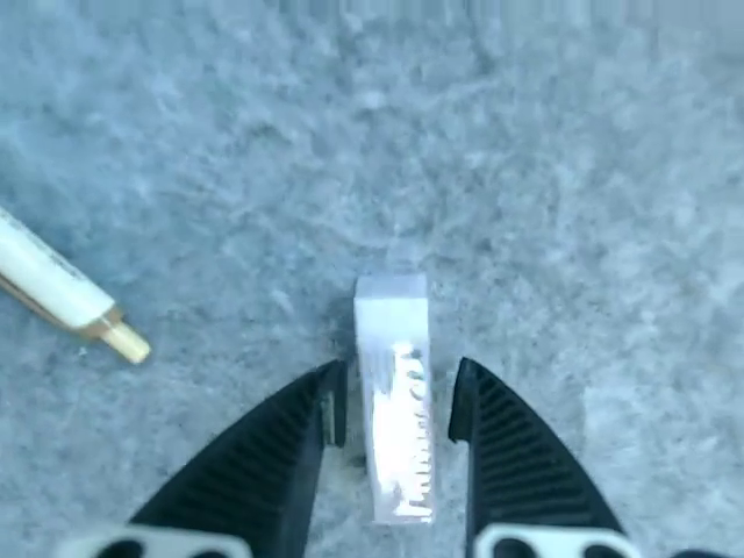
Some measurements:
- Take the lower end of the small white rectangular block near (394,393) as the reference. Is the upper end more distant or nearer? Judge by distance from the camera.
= nearer
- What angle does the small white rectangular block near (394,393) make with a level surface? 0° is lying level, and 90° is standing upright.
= 3°
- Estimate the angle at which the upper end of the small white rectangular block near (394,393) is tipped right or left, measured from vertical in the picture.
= 5° left
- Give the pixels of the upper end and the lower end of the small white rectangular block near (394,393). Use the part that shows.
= (384,275) and (406,524)
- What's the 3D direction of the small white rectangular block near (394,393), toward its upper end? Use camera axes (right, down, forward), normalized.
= (-0.09, -0.94, -0.32)
